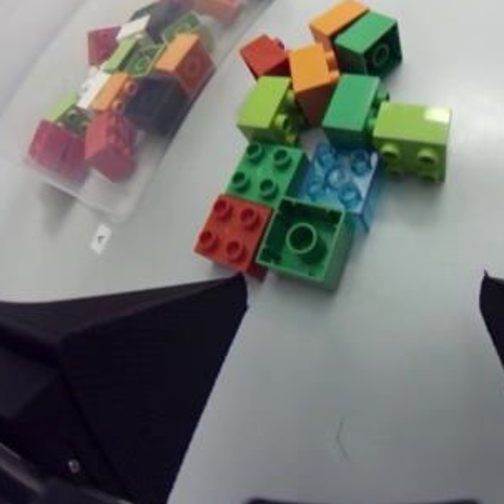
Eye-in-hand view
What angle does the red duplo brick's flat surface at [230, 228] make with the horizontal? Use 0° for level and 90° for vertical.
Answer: 1°
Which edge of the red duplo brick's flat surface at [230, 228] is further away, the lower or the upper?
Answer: the upper edge
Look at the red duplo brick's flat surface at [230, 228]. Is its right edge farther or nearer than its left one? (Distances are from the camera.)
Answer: nearer
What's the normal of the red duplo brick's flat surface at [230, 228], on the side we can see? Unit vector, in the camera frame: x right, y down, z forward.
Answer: (-0.44, -0.28, -0.85)
